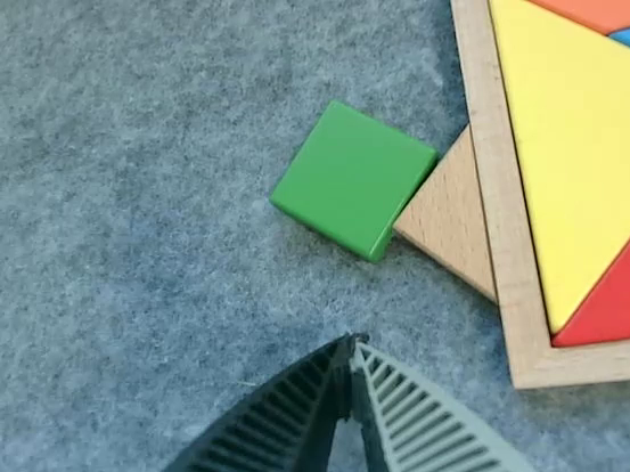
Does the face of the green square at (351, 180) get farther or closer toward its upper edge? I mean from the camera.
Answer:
farther
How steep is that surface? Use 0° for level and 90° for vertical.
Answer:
2°
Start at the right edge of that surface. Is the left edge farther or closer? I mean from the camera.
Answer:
farther
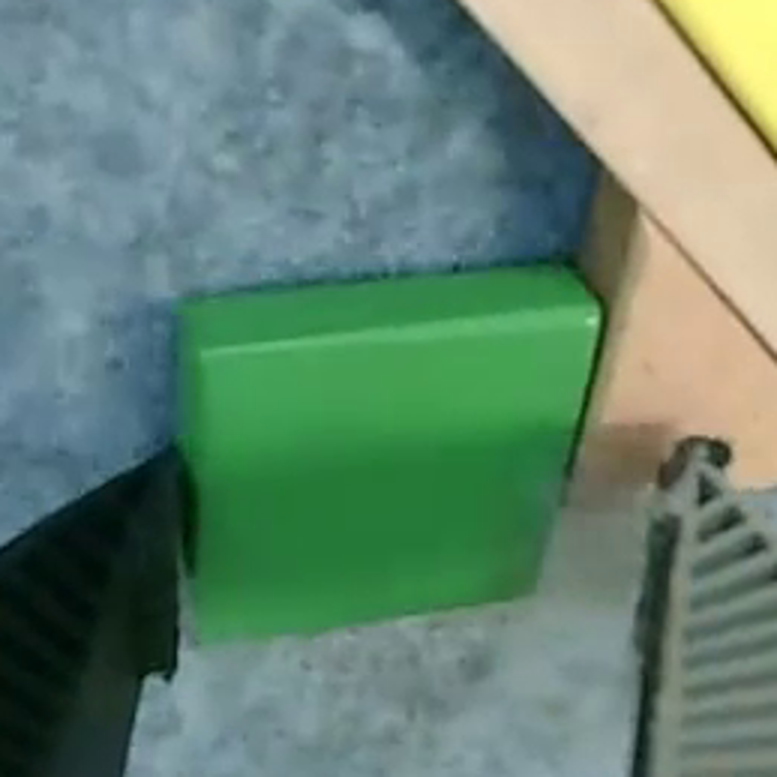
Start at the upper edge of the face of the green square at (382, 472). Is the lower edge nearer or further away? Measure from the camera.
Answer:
further away
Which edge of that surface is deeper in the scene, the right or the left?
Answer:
the right edge
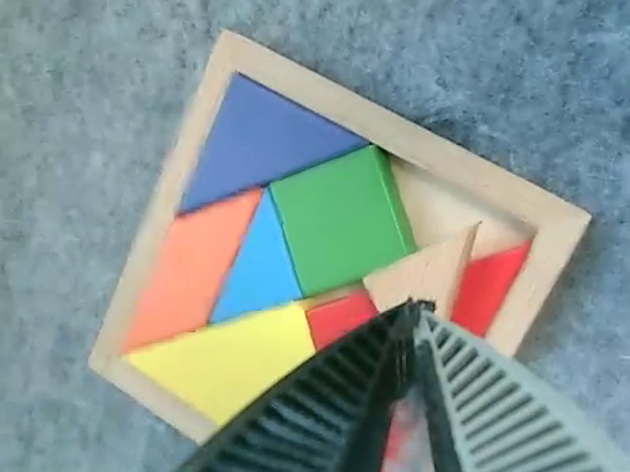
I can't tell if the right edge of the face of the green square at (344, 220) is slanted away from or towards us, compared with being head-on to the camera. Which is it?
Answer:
towards us
